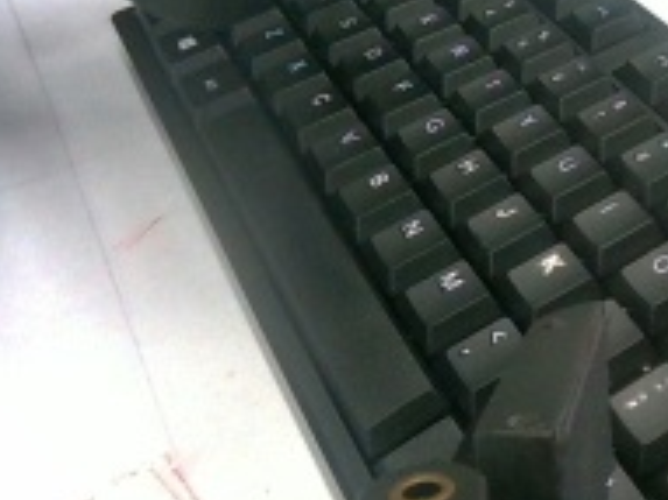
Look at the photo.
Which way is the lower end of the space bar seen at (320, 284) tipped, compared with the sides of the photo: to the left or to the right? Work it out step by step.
Ends: lower (407, 440); upper (224, 111)
Result: to the right

